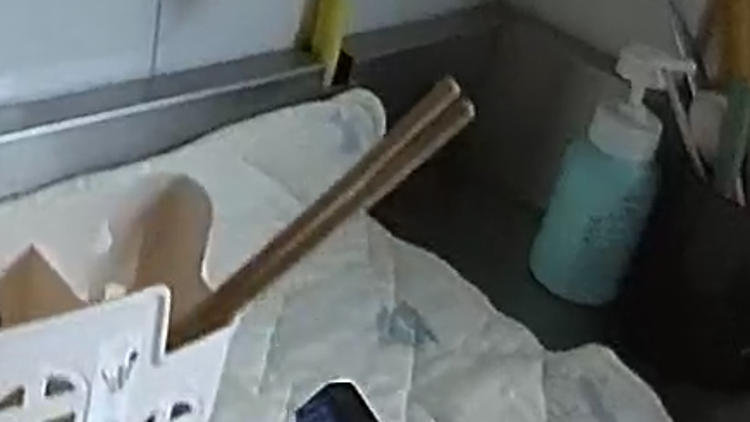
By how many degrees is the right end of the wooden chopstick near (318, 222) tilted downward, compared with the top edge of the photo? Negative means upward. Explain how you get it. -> Ends: right (466, 94); left (165, 345)
Result: -40
